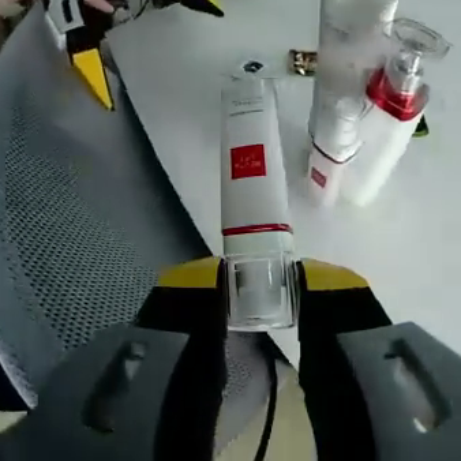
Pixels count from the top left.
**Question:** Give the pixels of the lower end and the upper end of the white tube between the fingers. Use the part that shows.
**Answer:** column 267, row 329 and column 246, row 78

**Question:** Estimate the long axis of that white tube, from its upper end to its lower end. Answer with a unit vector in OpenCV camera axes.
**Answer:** [0.05, 0.98, -0.21]

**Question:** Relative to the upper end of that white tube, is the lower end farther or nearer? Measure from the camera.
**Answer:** Nearer.

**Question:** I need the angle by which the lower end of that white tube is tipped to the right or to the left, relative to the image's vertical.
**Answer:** Right by 5°.

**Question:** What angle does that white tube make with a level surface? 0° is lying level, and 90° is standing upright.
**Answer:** 9°.

